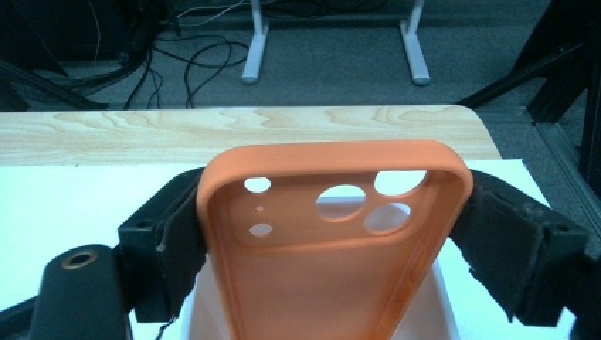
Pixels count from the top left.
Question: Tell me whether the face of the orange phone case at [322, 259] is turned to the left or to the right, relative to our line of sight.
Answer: right

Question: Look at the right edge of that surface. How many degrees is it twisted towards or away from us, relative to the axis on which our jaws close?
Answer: 5° away

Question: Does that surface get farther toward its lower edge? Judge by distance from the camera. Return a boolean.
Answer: true

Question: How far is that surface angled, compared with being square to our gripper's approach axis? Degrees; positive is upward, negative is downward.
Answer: -15

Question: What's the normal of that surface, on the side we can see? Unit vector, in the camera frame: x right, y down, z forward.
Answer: [0.08, 0.55, -0.83]

